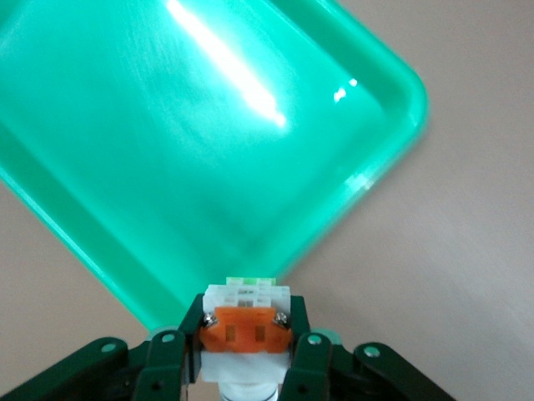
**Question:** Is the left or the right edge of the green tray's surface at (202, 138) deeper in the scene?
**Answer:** left

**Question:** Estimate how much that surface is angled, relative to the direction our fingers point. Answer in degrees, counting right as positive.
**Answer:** -10

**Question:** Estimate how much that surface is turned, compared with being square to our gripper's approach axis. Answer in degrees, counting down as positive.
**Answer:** 1

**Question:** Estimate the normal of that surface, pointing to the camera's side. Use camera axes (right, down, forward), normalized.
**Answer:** (-0.18, 0.10, -0.98)

